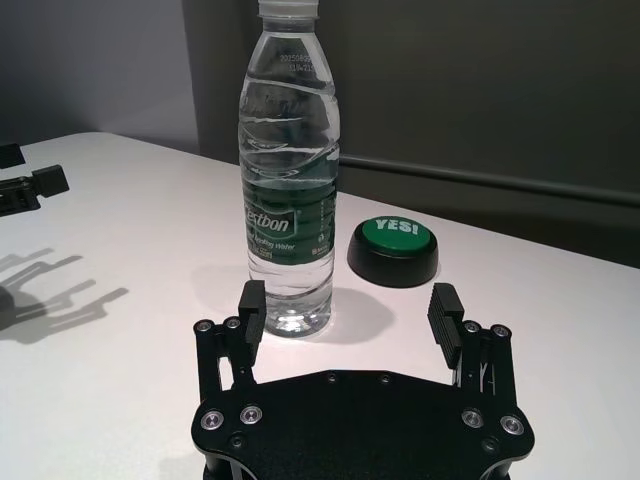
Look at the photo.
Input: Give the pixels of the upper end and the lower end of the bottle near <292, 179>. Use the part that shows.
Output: <285, 0> and <299, 336>
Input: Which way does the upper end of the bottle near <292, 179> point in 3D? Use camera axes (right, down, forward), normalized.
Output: (-0.01, -0.89, -0.46)
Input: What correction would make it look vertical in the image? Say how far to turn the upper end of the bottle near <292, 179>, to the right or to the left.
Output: Turn it right by 2°
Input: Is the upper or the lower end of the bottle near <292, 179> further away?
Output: Lower
